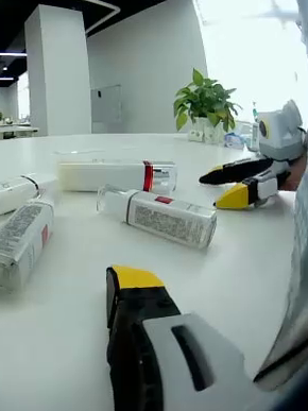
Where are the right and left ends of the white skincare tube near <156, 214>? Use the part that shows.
<213, 232> and <97, 196>
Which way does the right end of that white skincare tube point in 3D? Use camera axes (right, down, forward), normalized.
x=0.88, y=0.25, z=-0.41
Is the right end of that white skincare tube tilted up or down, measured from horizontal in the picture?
Down
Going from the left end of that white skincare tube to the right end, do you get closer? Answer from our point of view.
Yes
